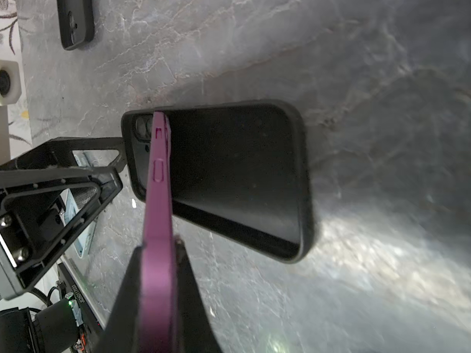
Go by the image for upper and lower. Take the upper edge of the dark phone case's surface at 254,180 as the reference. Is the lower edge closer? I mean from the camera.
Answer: no
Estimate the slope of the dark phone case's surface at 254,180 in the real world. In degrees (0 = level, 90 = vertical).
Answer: 2 degrees
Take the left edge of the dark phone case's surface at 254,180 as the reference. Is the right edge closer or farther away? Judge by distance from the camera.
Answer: closer
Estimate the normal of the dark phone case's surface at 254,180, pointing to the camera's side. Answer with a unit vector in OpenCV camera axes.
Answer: x=-0.58, y=0.29, z=-0.77
